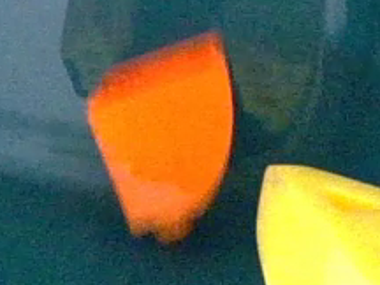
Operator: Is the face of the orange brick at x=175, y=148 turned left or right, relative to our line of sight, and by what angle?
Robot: 2 degrees left
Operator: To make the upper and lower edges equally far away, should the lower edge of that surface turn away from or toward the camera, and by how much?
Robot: turn it 15 degrees toward the camera
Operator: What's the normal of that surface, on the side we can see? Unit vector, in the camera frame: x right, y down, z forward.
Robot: [-0.01, 0.25, -0.97]
